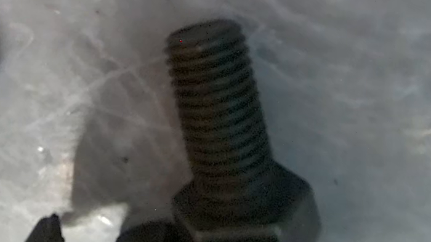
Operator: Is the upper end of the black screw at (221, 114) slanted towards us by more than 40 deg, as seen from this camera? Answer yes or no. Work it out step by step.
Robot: Ends: upper (199, 23); lower (245, 217)
Axis, lower to upper (right, down, forward): (-0.22, -0.92, -0.32)
Result: no
